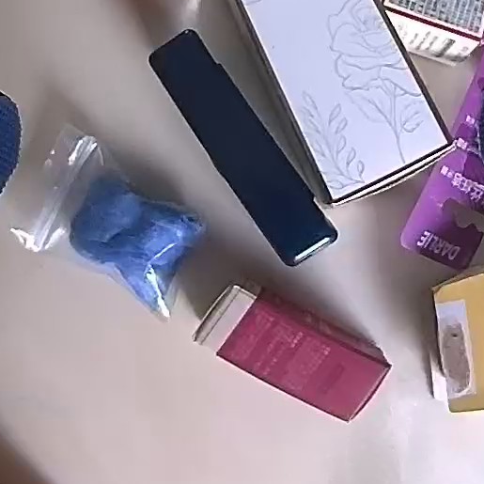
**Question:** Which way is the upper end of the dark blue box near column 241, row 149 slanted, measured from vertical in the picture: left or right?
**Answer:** left

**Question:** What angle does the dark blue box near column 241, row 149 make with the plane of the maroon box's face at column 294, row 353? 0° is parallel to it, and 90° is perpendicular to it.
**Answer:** 1°

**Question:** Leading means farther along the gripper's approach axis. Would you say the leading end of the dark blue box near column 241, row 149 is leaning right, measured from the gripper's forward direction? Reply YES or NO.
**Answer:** NO

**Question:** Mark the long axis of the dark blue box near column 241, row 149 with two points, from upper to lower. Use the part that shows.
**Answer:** column 167, row 41 and column 317, row 253

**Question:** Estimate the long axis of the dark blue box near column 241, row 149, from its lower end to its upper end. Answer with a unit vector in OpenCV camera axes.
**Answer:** x=-0.56, y=-0.83, z=0.00

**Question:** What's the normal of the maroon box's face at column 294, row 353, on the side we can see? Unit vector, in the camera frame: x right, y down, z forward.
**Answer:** x=-0.08, y=0.07, z=-0.99

